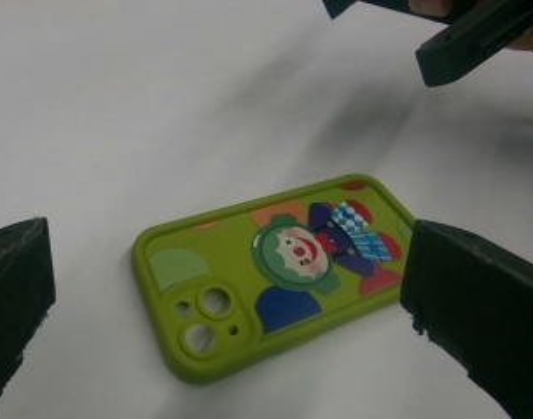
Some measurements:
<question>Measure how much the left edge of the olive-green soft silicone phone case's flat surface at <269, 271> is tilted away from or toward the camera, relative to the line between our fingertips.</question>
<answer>5 degrees toward</answer>
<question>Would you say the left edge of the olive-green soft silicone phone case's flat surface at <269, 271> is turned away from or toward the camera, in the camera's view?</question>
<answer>toward</answer>
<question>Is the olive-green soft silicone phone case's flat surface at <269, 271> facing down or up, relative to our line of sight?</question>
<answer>up</answer>
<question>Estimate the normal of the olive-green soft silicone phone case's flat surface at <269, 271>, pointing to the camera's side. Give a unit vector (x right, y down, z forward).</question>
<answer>x=0.22, y=-0.66, z=-0.72</answer>
